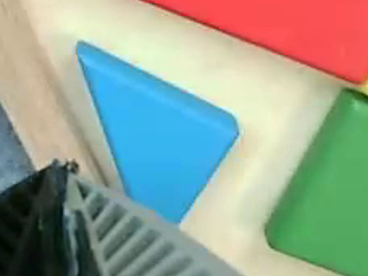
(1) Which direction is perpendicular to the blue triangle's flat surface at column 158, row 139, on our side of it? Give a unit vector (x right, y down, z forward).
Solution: x=0.05, y=0.45, z=-0.89
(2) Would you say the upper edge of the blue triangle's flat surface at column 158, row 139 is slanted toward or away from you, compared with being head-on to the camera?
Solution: toward me
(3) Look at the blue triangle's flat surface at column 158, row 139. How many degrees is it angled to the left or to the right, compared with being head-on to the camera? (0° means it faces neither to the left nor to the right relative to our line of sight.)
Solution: 1° to the right
